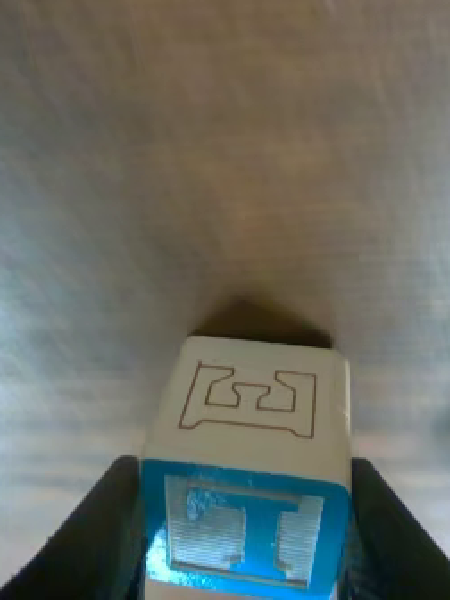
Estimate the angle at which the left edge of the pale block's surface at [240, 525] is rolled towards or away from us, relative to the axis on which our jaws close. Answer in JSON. {"direction": "away", "degrees": 5}
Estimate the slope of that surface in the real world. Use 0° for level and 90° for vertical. 8°
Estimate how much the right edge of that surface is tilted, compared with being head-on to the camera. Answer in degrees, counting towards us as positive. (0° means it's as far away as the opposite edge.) 8
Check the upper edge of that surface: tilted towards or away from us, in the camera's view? towards
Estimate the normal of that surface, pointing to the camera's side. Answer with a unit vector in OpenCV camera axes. x=-0.12, y=0.41, z=-0.90
